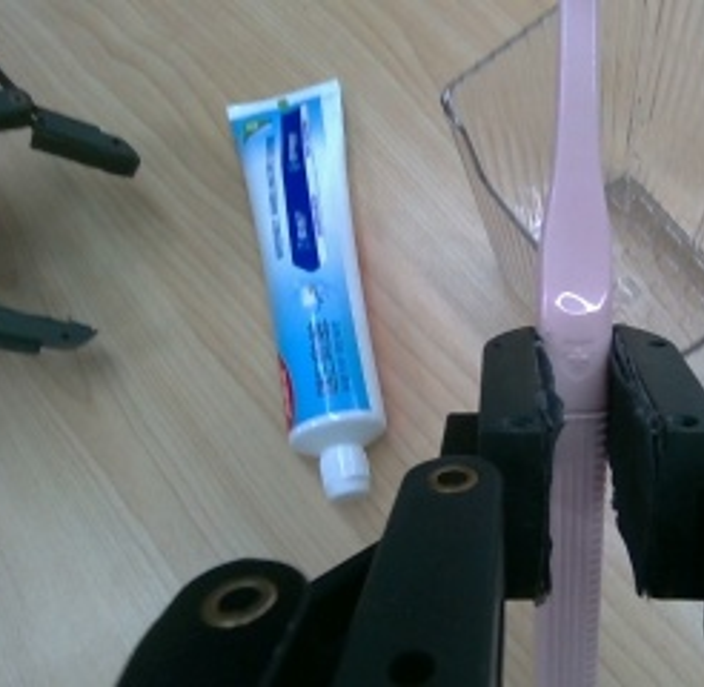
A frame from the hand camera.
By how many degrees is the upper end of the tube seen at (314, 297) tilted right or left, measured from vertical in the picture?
Left by 8°
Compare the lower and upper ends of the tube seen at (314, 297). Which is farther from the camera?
Upper
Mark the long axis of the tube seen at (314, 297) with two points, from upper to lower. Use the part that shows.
(284, 82) and (344, 499)
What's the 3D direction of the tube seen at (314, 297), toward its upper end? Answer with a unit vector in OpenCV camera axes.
[-0.14, -0.87, 0.47]
